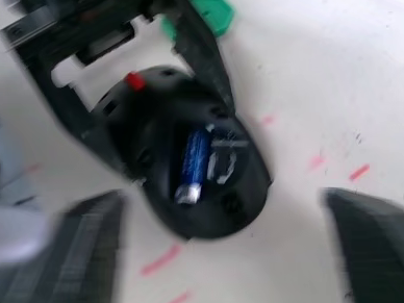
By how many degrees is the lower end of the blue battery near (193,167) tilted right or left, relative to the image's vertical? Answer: left by 10 degrees
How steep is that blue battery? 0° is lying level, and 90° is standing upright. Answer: 11 degrees
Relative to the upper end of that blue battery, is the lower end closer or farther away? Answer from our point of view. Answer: closer
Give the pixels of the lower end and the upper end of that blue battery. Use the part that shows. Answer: (186,205) and (200,129)
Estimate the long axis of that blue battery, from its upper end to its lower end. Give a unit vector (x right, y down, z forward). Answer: [-0.16, 0.91, -0.38]
